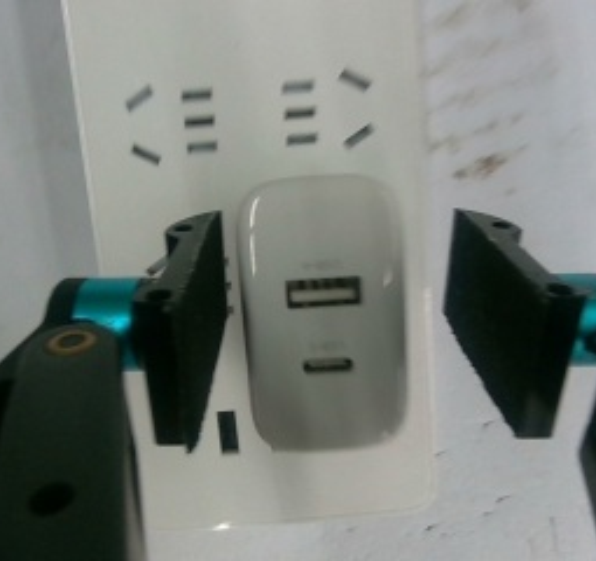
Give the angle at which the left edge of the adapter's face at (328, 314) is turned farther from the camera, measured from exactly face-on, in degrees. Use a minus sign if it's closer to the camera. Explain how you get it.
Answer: Normal (right, down, forward): x=0.01, y=0.11, z=-0.99
Result: -4
